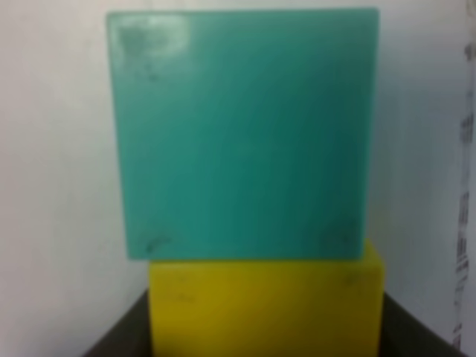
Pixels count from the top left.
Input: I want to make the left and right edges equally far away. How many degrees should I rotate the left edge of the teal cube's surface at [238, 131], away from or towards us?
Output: 0°
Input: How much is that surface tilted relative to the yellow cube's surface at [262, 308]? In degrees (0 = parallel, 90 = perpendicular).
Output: 2°
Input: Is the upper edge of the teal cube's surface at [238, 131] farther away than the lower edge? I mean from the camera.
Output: no
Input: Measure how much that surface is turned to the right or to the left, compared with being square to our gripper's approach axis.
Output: 0°
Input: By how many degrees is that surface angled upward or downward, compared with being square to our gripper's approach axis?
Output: up by 6°
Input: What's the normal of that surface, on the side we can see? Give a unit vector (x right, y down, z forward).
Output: x=0.01, y=0.28, z=-0.96
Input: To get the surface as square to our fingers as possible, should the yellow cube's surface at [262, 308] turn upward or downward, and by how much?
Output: turn it down by 7°
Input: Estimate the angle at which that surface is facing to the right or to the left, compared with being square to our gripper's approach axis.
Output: left by 1°
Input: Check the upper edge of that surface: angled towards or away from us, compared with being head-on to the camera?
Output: towards
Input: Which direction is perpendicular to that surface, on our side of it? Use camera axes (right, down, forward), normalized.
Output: x=-0.01, y=0.26, z=-0.97
